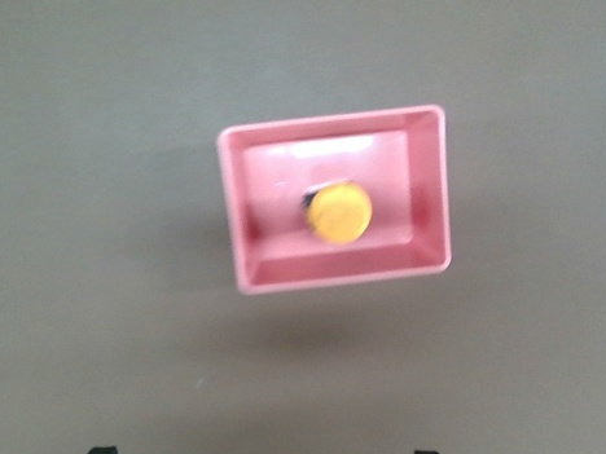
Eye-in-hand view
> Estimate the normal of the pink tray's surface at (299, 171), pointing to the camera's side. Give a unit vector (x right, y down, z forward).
(0.05, 0.13, -0.99)
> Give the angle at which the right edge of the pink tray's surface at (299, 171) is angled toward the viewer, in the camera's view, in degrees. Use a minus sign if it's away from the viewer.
-3
